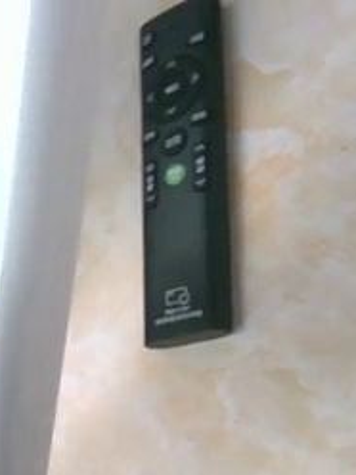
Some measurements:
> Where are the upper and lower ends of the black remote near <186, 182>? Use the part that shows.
<182, 1> and <189, 345>
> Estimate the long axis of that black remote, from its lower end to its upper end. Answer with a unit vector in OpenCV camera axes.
[-0.04, -0.93, 0.38]
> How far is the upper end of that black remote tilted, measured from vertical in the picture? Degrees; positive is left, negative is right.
1
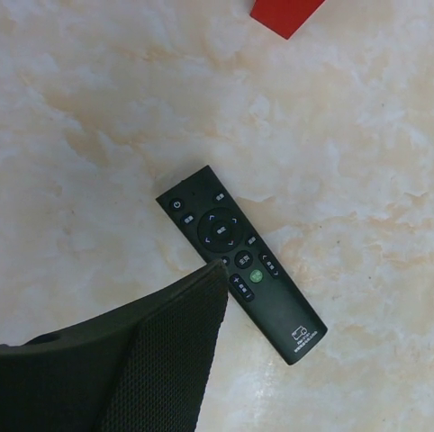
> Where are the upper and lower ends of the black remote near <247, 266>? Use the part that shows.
<184, 179> and <309, 350>
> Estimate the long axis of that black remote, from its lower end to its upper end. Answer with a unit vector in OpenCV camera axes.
[-0.56, -0.82, -0.12]
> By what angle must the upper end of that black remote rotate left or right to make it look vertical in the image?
turn it right by 36°
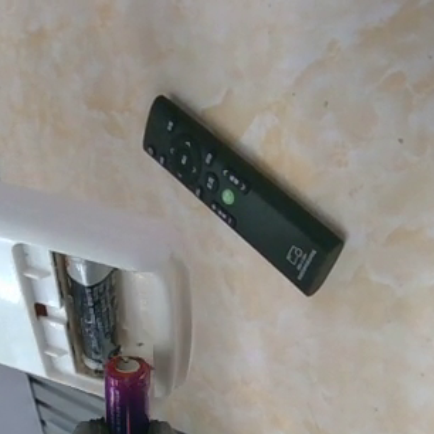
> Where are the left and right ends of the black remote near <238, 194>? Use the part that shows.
<143, 115> and <332, 273>
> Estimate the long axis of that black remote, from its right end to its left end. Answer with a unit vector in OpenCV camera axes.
[-0.66, -0.58, 0.48]
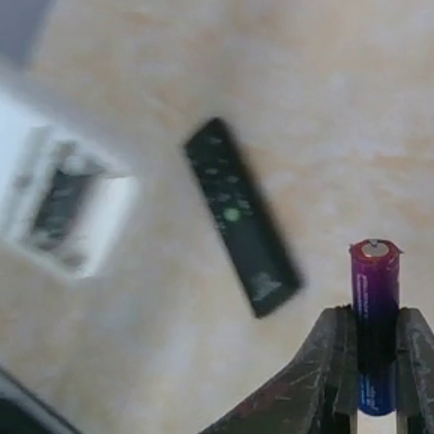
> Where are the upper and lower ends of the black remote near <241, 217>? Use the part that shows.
<200, 123> and <280, 308>
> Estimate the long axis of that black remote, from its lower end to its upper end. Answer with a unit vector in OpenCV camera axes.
[-0.32, -0.79, 0.53]
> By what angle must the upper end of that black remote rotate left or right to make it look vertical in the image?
turn it right by 24°
